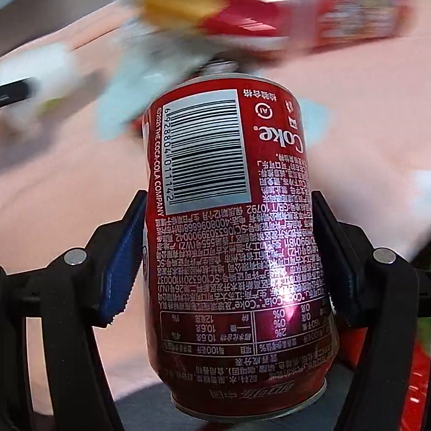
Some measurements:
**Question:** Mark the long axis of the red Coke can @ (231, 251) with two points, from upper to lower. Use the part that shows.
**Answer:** (212, 77) and (252, 420)

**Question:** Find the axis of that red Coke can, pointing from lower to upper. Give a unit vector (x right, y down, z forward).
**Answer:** x=-0.10, y=-0.98, z=0.17

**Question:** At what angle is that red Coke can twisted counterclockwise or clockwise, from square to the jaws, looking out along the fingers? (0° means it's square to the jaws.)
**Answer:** counterclockwise by 8 degrees

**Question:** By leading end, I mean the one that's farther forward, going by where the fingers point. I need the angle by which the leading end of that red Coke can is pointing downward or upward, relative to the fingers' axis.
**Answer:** upward by 48 degrees

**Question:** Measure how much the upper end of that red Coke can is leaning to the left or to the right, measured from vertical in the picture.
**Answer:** to the left by 7 degrees

